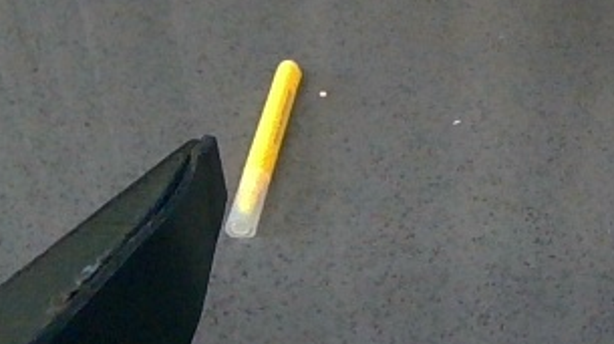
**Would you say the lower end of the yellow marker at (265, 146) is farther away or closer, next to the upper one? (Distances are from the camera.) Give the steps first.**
Ends: lower (237, 236); upper (292, 61)
Axis, upper to lower (right, down, forward): [-0.17, 0.72, -0.67]
Result: Closer.

